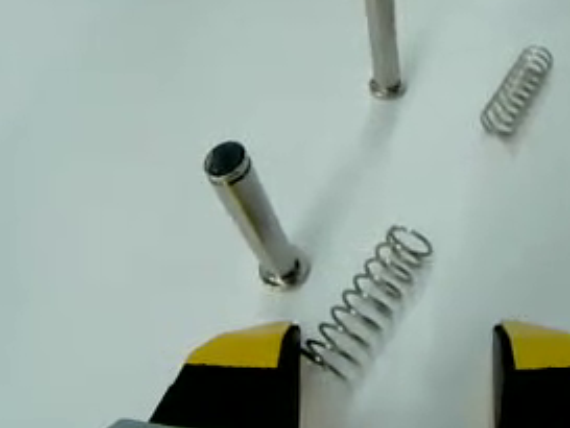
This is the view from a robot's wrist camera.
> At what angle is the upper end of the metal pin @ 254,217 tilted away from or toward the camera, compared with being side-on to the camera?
Toward by 54°
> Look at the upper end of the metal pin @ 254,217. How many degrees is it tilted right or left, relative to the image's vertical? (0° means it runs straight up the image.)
Left by 28°
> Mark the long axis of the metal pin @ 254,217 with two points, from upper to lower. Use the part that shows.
217,145 and 293,287
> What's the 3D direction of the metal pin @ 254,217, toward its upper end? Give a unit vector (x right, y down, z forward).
x=-0.24, y=-0.55, z=-0.80
